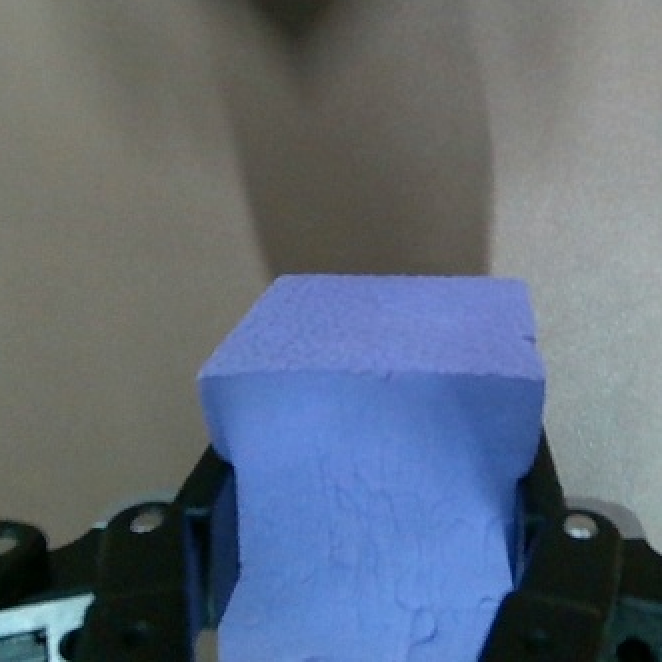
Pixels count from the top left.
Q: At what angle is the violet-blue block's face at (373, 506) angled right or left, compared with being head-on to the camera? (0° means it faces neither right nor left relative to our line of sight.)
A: Left by 8°
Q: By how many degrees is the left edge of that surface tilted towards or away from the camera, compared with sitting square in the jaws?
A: Away by 3°
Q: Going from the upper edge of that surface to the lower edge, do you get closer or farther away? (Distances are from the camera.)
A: Farther away
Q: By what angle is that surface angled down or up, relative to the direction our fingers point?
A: Down by 6°
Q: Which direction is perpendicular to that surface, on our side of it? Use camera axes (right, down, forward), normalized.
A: [-0.17, 0.36, -0.92]
